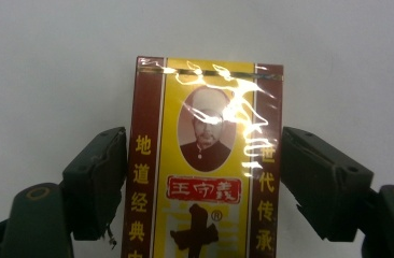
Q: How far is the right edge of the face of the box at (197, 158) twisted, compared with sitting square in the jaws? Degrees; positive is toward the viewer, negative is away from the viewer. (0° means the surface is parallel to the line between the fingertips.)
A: 1
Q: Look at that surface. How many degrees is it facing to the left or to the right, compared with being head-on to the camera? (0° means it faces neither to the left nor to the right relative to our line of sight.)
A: 3° right
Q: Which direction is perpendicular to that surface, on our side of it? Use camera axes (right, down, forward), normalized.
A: x=0.05, y=-0.07, z=-1.00
